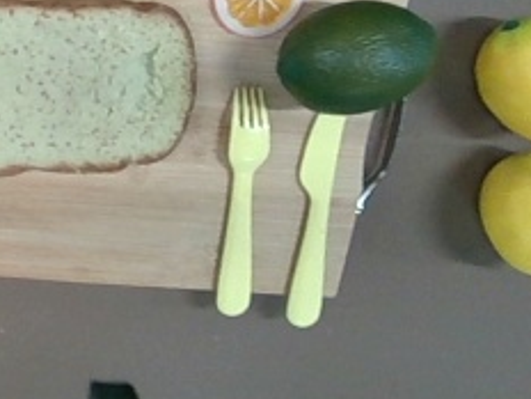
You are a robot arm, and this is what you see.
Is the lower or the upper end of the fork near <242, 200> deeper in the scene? Lower.
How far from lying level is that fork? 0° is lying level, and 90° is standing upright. 2 degrees.
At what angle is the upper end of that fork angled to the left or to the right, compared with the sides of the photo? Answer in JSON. {"direction": "right", "degrees": 6}
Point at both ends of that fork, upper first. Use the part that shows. <253, 87> and <229, 315>
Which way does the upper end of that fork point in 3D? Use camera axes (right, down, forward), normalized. (0.12, -0.91, -0.40)
